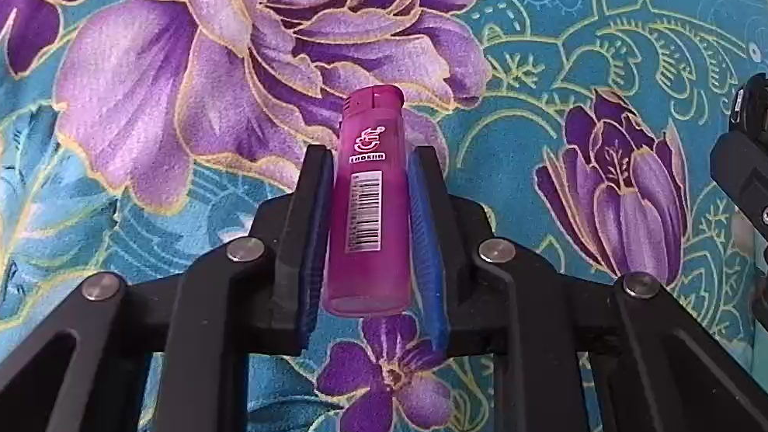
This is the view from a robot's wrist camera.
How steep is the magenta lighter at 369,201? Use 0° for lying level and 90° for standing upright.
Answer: 22 degrees.
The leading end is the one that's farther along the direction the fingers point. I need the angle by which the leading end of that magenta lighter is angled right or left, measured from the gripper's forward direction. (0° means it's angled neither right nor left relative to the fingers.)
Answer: 2 degrees right.
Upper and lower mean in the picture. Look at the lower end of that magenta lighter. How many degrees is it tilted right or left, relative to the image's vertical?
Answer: 2 degrees left.
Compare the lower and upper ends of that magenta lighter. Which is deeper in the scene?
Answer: Upper.
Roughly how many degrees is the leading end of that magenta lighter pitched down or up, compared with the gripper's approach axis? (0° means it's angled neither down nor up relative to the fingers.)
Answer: 20 degrees up.
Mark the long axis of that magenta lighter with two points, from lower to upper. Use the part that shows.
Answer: 365,317 and 372,84
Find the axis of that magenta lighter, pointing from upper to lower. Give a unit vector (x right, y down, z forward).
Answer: x=0.00, y=0.84, z=-0.54
